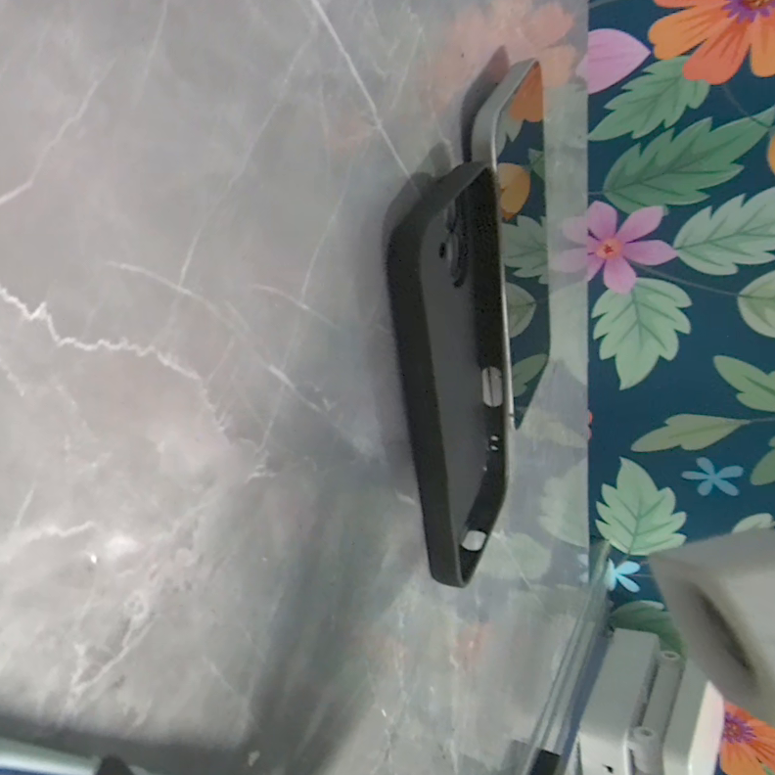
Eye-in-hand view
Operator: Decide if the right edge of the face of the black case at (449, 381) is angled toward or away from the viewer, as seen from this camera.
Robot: Away.
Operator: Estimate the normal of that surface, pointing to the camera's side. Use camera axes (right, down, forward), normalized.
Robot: [0.95, 0.02, -0.30]
